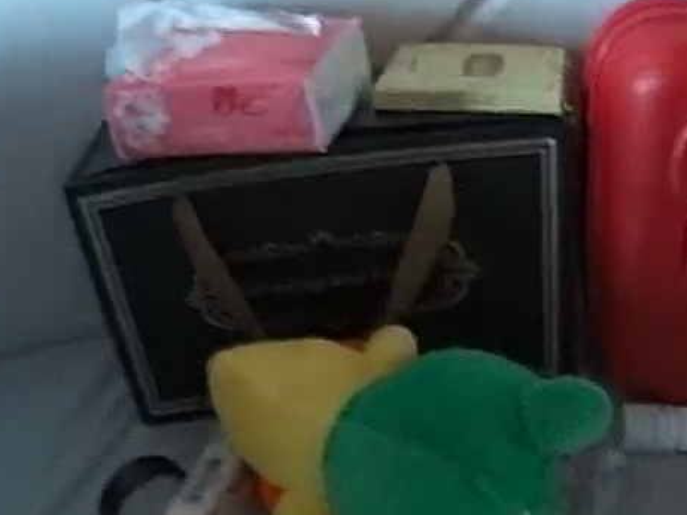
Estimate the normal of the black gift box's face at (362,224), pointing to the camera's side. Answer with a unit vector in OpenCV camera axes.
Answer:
x=0.01, y=0.48, z=-0.88
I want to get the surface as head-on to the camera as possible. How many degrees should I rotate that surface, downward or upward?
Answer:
Turn it upward by 26°
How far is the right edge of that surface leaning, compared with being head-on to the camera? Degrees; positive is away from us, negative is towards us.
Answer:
1
